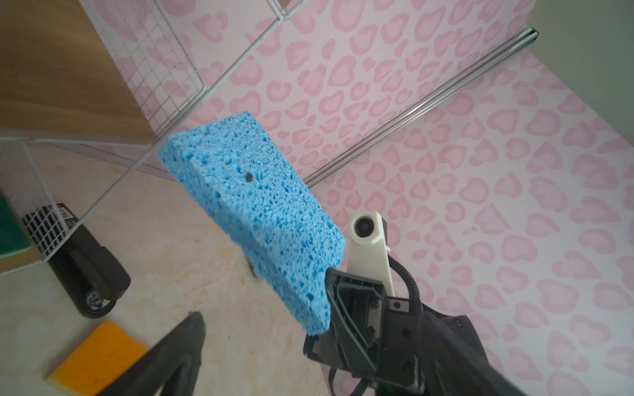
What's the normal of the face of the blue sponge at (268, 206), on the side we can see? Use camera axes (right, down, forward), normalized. x=0.77, y=-0.45, z=-0.46
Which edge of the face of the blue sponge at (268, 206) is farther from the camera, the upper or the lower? Upper.
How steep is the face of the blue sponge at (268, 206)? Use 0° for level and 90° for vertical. 11°.
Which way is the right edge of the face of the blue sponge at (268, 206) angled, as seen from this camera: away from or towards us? Away.
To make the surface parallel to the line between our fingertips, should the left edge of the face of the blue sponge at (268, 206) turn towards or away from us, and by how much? Turn it away from us by 48°.
